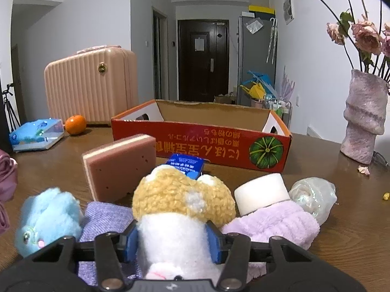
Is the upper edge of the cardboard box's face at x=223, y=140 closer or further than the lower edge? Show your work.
Normal (right, down, forward): (-0.20, 0.40, -0.89)
Result: closer
